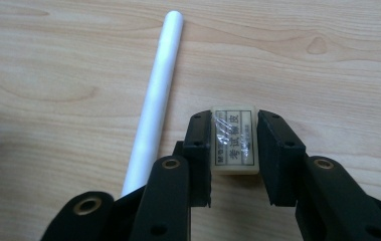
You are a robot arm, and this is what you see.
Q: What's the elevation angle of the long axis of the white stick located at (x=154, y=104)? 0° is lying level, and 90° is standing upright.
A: 0 degrees
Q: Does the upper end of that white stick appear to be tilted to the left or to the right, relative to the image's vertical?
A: to the right
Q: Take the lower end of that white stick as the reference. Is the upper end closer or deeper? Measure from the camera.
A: deeper
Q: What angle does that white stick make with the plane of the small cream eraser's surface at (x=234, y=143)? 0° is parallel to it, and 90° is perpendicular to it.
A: 3 degrees
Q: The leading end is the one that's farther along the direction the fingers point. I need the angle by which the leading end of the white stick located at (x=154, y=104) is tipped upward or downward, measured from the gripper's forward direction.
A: 48 degrees upward
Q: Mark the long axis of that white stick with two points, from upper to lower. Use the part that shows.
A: (x=176, y=11) and (x=134, y=196)
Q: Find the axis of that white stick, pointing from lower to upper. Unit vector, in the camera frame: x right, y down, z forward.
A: [0.13, -0.91, 0.39]
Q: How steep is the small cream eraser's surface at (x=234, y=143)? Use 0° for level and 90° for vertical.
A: 4 degrees
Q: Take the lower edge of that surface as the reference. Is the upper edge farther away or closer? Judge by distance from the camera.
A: farther away
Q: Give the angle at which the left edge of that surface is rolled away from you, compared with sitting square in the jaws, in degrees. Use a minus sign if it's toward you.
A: 2
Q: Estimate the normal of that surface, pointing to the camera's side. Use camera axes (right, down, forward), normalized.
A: [-0.13, -0.35, -0.93]
